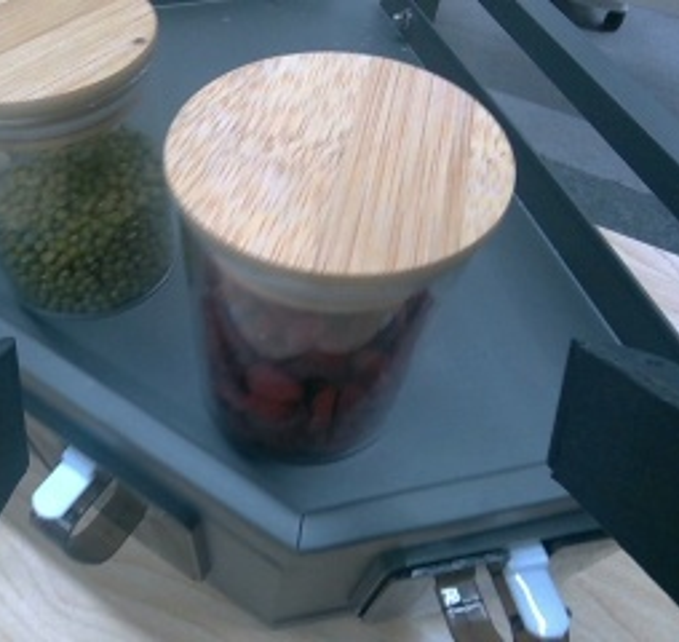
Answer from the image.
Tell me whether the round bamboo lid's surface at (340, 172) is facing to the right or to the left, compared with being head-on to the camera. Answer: right
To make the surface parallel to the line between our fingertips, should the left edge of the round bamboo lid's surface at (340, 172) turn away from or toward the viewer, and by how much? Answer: turn it toward the viewer by 2 deg
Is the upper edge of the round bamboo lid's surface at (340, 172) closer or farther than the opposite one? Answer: farther
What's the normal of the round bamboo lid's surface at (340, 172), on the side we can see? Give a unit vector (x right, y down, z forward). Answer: (0.12, -0.58, -0.81)
